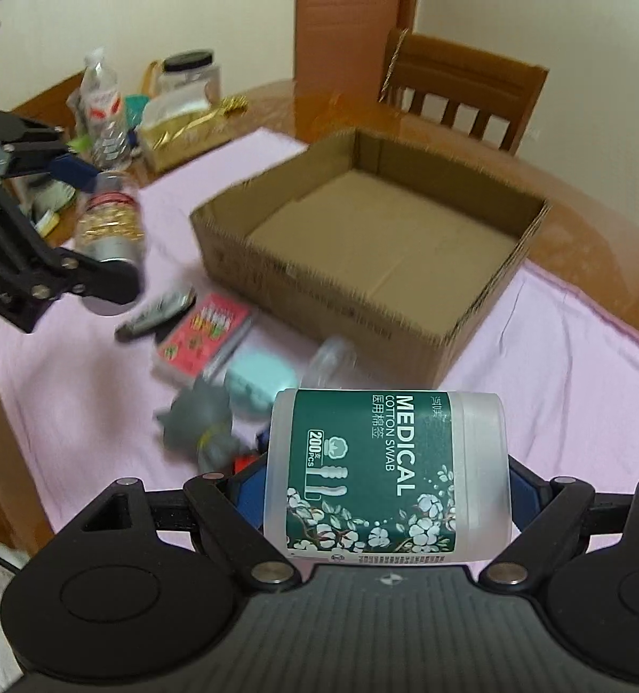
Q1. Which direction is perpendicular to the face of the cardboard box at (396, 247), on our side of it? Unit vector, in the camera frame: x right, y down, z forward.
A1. x=-0.05, y=-0.59, z=-0.80

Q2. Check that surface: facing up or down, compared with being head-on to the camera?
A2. Up.

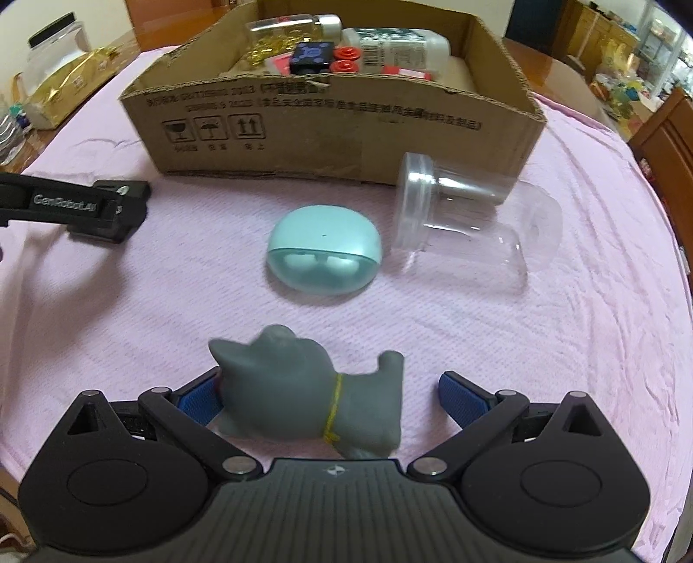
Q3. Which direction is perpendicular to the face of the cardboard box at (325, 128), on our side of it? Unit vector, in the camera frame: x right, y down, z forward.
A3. x=-0.14, y=0.88, z=-0.45

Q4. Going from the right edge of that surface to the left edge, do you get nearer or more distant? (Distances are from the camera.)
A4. More distant.

